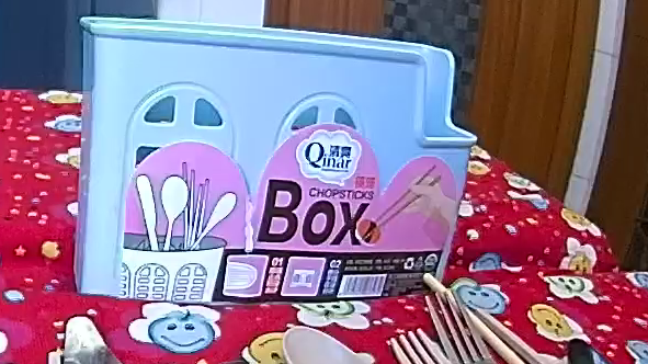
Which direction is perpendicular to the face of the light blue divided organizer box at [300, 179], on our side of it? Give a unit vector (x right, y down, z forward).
x=0.43, y=0.29, z=-0.85

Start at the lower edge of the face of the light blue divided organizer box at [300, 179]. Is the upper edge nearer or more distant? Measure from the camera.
Nearer

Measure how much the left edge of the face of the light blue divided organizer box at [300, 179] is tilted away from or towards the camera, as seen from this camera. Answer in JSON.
{"direction": "towards", "degrees": 25}

